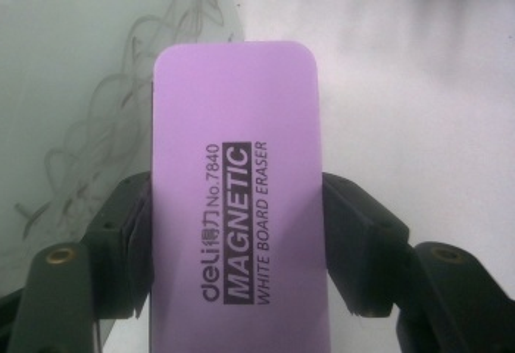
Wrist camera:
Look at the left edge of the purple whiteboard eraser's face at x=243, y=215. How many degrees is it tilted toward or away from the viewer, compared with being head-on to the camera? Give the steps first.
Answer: Normal (right, down, forward): [0.18, -0.09, -0.98]
Result: Toward the viewer by 8 degrees
